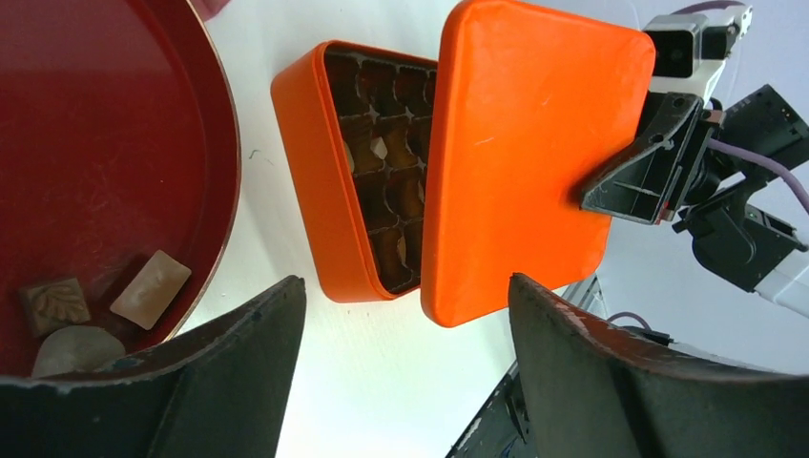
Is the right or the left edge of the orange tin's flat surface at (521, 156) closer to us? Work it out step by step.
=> Normal (right, down, forward): x=0.55, y=0.30, z=-0.78
Result: left
